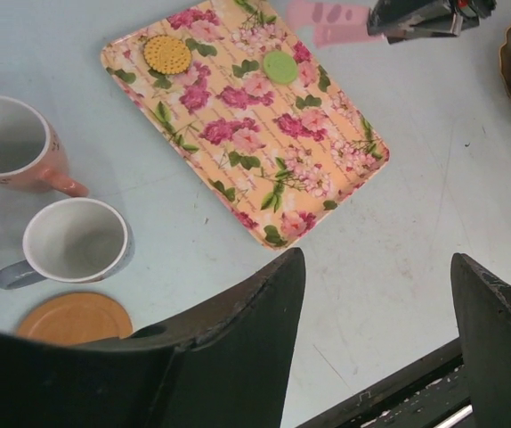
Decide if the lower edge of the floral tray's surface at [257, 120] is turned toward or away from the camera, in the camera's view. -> Toward.
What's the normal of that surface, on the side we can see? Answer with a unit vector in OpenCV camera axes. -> x=0.10, y=-0.22, z=-0.97
